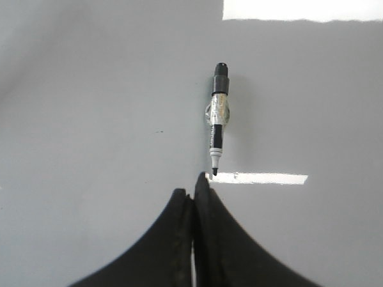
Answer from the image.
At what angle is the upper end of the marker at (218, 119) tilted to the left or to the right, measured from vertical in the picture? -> 4° right.
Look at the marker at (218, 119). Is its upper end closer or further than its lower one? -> Further.
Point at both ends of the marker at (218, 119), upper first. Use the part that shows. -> (222, 62) and (214, 175)
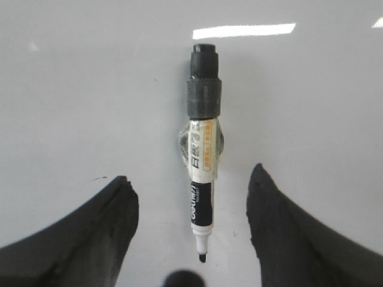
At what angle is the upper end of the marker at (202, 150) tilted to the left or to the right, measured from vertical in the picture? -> 1° right.
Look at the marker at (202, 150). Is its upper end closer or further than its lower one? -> Closer.
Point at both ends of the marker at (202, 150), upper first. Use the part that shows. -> (204, 44) and (201, 262)
